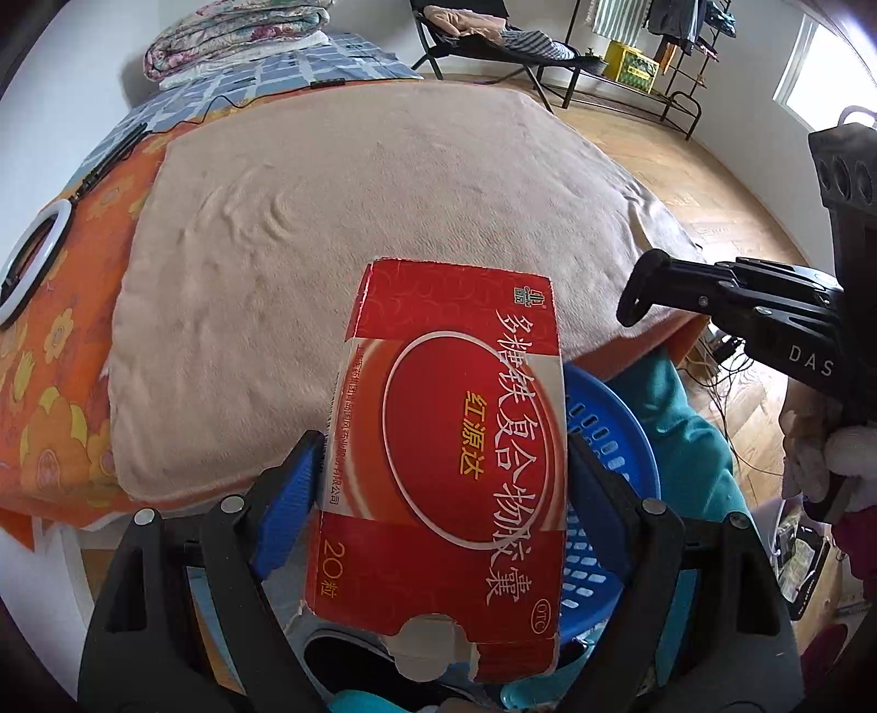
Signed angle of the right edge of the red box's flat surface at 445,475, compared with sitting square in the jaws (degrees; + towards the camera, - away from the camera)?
-1
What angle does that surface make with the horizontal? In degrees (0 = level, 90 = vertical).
6°
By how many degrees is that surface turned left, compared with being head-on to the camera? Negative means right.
-3
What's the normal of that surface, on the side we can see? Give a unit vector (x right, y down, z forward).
[0.03, -0.46, -0.89]
